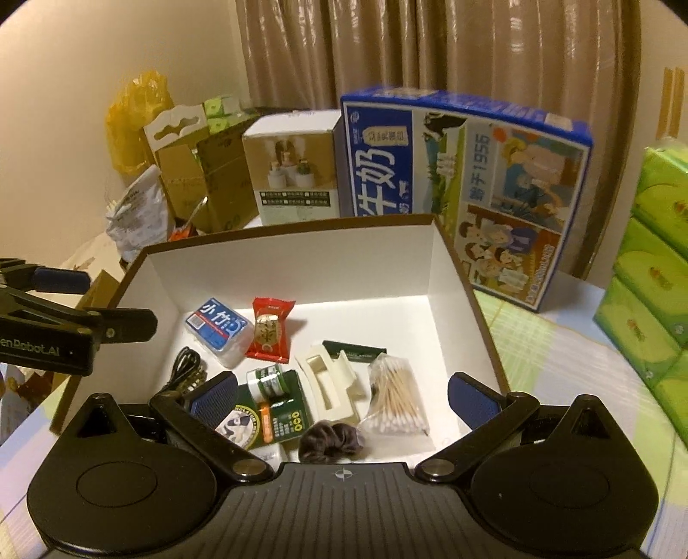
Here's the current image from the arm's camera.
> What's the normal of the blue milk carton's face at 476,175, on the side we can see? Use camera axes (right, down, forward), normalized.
x=-0.57, y=0.59, z=-0.57
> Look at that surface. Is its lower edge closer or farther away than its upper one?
Farther away.
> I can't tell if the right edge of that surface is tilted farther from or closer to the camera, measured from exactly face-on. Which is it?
Closer to the camera.
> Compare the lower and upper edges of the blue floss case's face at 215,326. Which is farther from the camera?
The upper edge.
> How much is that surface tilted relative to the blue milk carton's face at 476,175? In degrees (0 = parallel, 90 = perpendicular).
89 degrees.
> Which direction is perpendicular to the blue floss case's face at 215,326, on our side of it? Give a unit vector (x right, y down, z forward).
x=-0.09, y=-0.73, z=-0.68
